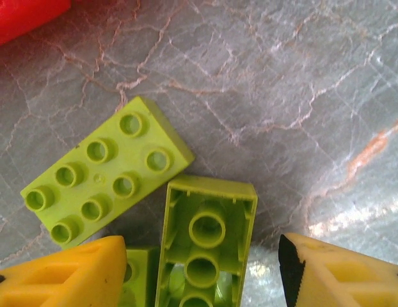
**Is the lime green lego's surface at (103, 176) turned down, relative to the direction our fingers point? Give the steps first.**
Normal (right, down, forward): [-0.13, 0.10, -0.99]
Fingers: [0.02, -0.43, 0.90]
Result: no

